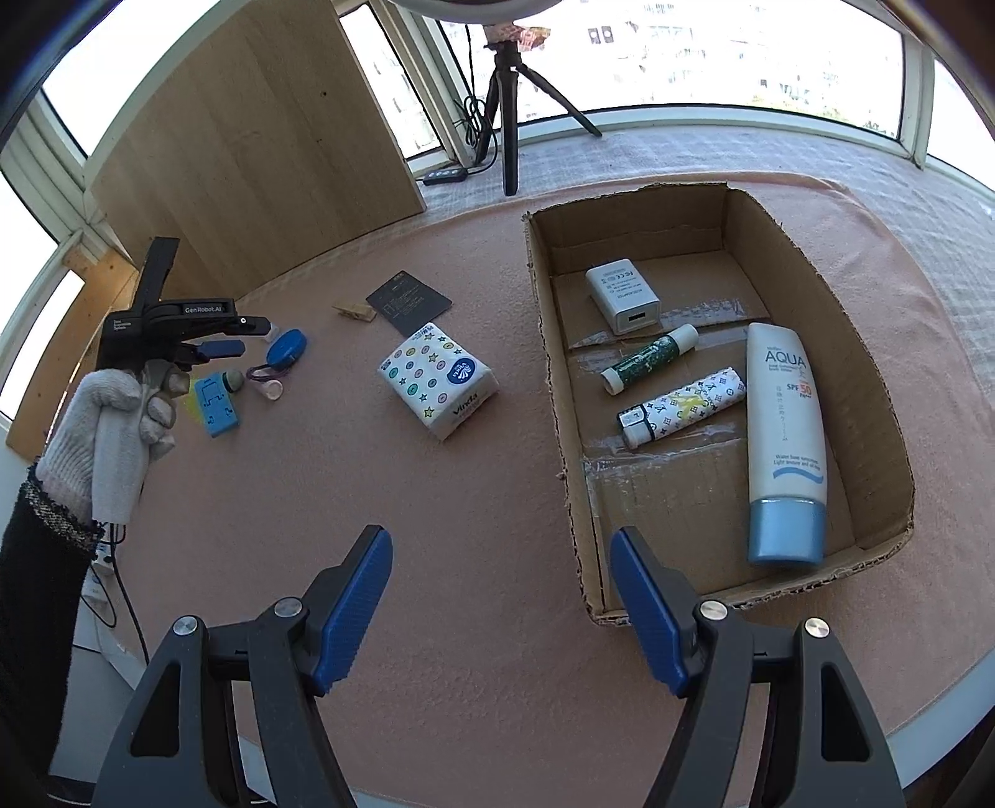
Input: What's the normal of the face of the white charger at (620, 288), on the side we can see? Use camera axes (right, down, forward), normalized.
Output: x=-0.28, y=-0.47, z=-0.84
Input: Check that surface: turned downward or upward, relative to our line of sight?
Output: Up.
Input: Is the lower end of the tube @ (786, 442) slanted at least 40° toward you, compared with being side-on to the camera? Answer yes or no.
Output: No.
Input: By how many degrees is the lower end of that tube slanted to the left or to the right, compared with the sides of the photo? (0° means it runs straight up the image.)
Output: Right by 3°.
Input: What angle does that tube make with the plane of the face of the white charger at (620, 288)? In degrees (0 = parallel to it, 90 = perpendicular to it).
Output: 2°.
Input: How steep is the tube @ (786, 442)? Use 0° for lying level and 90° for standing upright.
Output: 1°.
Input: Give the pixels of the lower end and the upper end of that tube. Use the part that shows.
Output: (783, 564) and (771, 320)
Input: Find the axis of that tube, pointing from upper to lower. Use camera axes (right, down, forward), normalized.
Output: x=-0.27, y=0.86, z=-0.44
